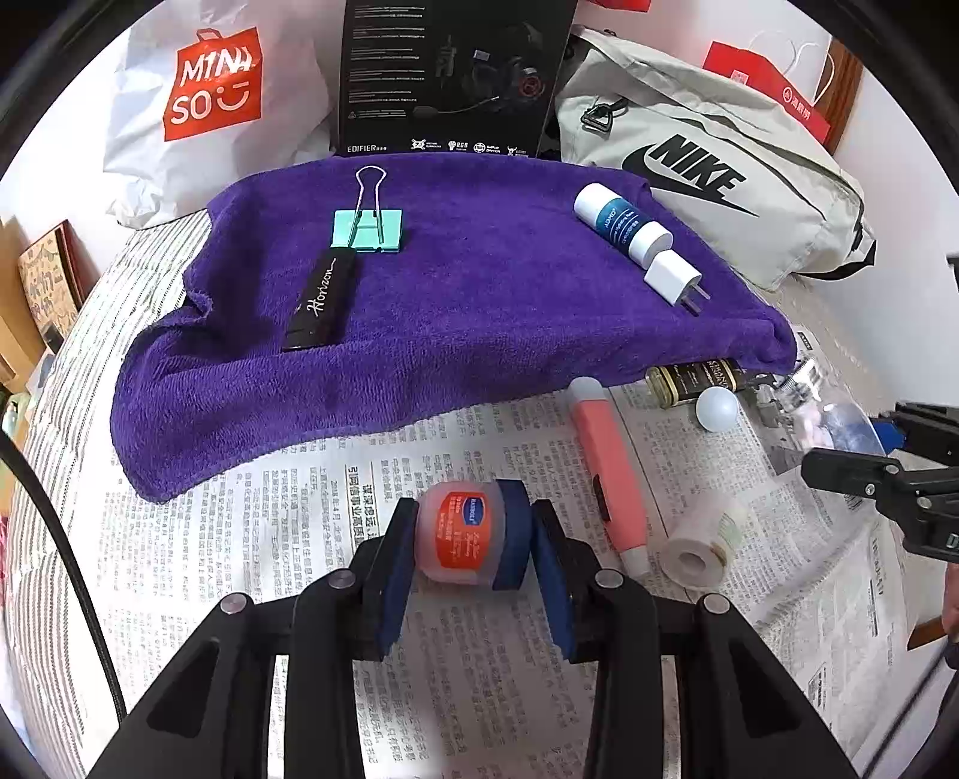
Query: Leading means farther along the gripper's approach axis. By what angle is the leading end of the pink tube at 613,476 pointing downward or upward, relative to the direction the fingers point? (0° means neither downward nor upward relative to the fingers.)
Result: up by 43 deg
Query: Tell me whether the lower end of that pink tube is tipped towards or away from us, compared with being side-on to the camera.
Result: towards
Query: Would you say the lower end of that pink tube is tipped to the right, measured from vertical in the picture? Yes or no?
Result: yes
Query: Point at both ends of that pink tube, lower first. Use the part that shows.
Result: 639,576 and 581,377
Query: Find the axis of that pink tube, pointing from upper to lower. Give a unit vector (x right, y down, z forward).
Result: (0.14, 0.81, -0.57)
